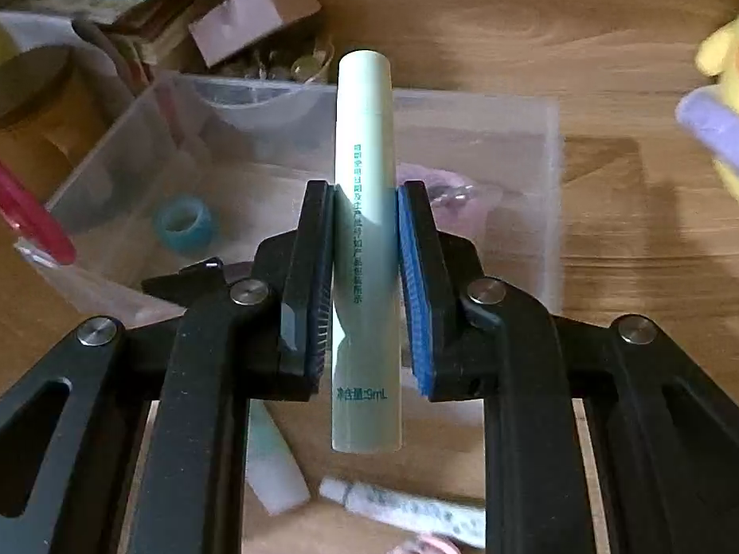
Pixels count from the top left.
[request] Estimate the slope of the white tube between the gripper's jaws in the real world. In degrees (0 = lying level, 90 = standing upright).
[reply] 21 deg
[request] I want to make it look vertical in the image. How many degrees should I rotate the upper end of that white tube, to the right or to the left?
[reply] turn it 1 deg to the right
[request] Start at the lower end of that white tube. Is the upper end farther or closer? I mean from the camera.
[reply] farther
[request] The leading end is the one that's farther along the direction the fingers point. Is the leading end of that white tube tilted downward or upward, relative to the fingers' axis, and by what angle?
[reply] 41 deg upward
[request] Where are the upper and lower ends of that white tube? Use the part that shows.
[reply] x=364, y=51 and x=368, y=453
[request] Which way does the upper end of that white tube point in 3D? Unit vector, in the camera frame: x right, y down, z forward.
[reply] x=-0.01, y=-0.98, z=0.19
